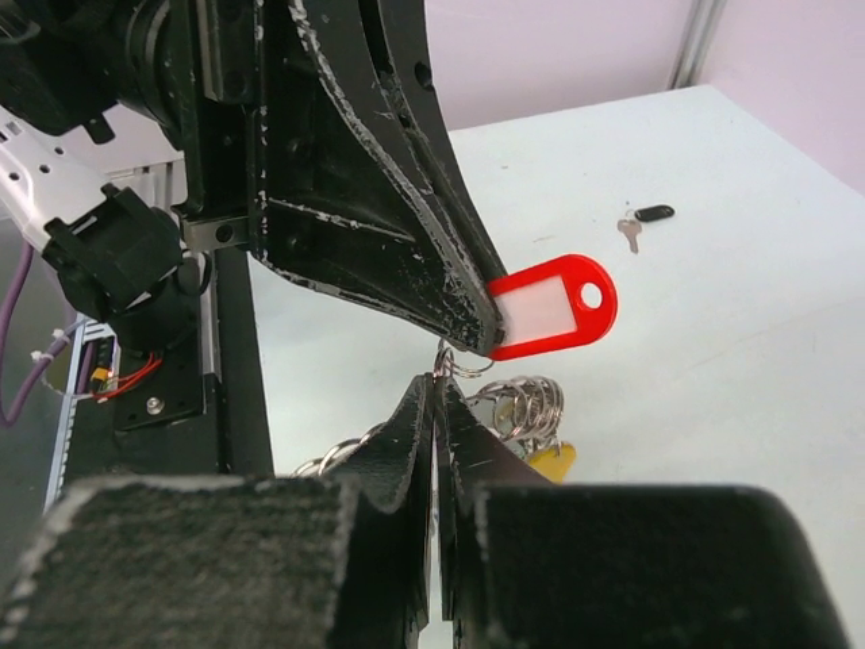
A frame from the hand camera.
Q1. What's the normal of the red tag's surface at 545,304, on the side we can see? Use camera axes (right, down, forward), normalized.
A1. x=-0.73, y=0.19, z=-0.65

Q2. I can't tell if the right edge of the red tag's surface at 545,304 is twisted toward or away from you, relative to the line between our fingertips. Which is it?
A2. Toward me.

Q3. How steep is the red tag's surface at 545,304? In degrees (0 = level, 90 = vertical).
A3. 66 degrees.

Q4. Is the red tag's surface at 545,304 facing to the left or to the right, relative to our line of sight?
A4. To the left.

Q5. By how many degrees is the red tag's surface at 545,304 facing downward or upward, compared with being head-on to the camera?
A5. Downward by 12 degrees.

